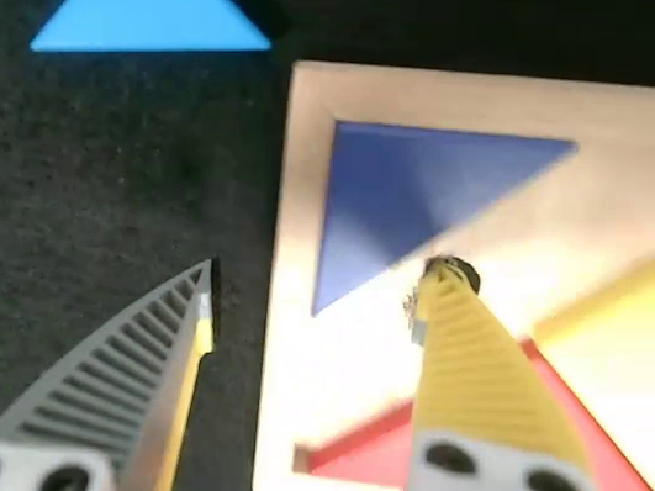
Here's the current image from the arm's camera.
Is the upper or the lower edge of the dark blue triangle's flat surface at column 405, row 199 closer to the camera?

upper

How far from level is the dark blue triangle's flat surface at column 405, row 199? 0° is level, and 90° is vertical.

0°

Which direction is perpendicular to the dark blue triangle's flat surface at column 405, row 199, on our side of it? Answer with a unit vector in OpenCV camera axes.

x=0.05, y=0.48, z=-0.87

